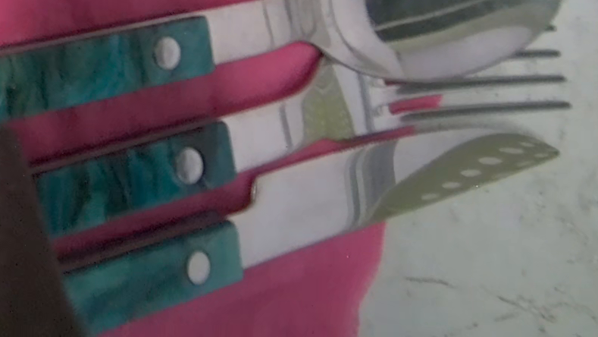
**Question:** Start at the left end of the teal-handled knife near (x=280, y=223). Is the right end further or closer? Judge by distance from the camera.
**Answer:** further

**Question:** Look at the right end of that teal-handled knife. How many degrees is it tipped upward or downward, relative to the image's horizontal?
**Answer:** upward by 23°

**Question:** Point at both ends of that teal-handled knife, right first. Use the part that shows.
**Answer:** (x=528, y=119) and (x=71, y=310)

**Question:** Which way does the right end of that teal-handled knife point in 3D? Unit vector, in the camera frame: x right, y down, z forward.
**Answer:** [0.68, -0.32, 0.66]

